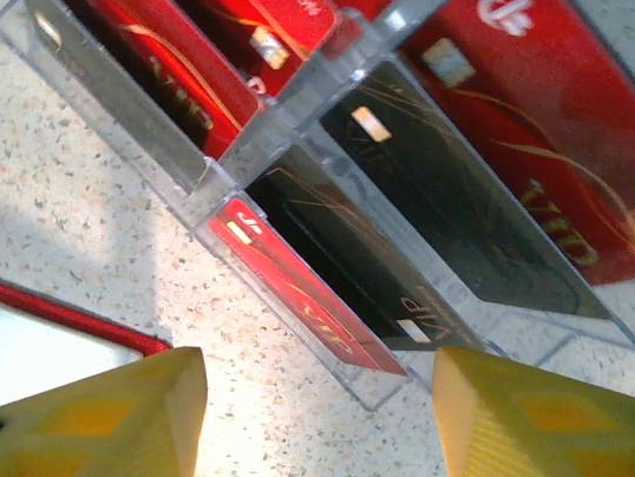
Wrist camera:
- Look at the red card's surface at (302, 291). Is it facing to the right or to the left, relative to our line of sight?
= left
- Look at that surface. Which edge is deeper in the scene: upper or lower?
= lower
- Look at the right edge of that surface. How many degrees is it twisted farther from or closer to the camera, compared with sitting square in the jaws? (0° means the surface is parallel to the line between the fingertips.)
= closer by 38 degrees
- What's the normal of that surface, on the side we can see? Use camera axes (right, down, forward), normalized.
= (-0.61, 0.68, -0.40)
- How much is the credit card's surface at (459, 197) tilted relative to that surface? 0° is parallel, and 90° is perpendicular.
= 9 degrees
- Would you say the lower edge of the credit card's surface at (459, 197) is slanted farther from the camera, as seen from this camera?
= yes
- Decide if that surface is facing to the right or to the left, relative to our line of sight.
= left
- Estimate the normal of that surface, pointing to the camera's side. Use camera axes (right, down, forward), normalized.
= (-0.67, 0.71, -0.25)
